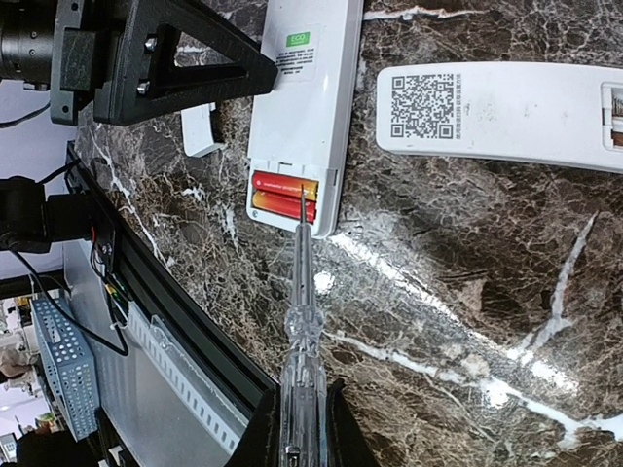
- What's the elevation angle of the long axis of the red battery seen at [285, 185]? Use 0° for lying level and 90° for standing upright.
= 1°
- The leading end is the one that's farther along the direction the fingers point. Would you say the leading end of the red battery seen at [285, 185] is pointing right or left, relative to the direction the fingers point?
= Left
